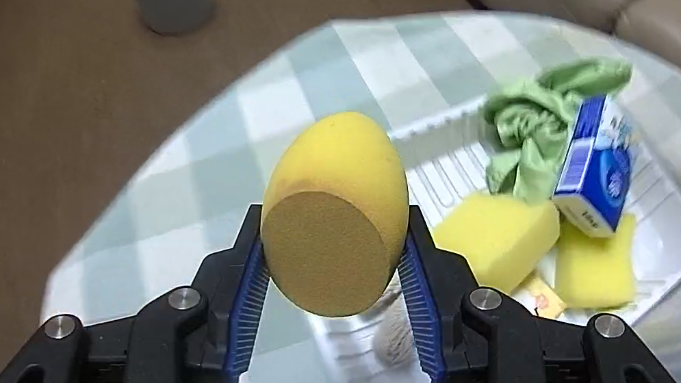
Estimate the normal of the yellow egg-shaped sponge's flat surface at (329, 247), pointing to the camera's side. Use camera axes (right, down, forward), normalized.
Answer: (-0.23, 0.36, -0.90)
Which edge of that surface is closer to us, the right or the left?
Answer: The right edge.
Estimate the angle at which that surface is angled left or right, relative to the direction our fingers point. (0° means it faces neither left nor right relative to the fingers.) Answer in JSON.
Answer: {"direction": "left", "degrees": 15}
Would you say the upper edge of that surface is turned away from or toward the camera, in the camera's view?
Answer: Toward.
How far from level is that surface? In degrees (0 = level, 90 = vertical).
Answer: 50 deg.
